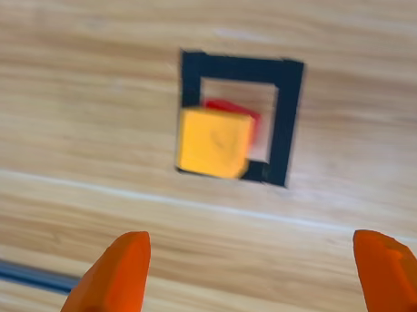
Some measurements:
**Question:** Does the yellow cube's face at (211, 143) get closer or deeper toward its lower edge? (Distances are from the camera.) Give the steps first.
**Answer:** Normal (right, down, forward): [-0.29, 0.17, -0.94]
Result: deeper

